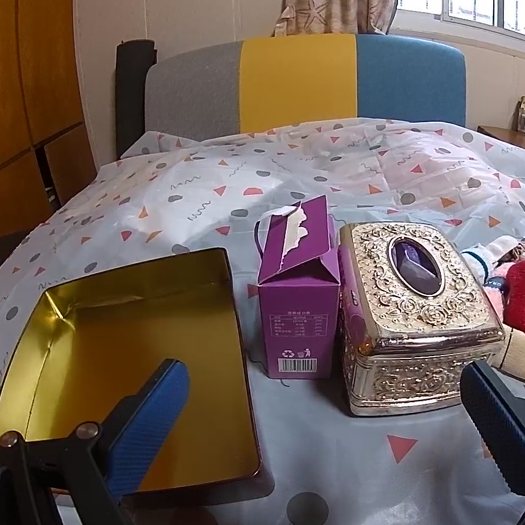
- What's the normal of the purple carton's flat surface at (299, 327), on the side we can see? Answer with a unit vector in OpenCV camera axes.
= x=-0.09, y=0.57, z=-0.82
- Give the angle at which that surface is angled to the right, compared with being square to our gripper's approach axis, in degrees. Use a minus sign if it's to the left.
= 4
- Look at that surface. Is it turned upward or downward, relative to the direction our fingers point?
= Down.
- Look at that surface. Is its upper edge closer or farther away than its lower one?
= Closer.
